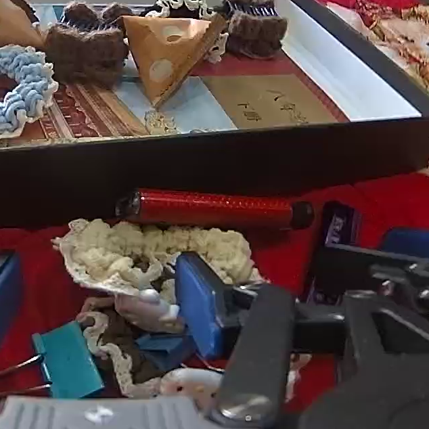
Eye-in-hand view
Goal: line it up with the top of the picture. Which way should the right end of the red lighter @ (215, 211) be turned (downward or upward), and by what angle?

Turn it 4 degrees up.

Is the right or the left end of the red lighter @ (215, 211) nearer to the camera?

Left.

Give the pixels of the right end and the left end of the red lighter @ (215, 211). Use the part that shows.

(314, 216) and (115, 204)

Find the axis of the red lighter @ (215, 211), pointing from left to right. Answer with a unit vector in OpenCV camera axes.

x=0.87, y=0.06, z=0.49

